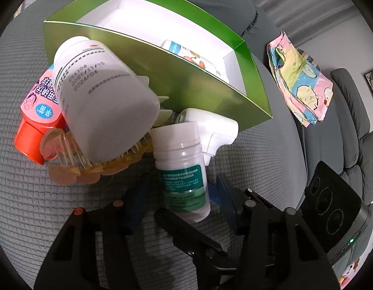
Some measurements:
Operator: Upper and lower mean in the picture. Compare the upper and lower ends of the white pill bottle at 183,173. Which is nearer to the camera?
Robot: upper
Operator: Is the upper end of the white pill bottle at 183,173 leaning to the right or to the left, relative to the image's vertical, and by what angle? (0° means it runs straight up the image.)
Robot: left by 11 degrees
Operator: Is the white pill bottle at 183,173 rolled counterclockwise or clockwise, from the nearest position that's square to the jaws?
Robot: CCW
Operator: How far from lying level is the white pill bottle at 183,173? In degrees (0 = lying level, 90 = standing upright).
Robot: 16 degrees
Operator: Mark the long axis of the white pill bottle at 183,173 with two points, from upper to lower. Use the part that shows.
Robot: 174,124 and 193,222
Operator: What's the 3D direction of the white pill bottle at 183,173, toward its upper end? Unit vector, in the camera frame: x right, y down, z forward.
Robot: [-0.17, -0.97, -0.15]
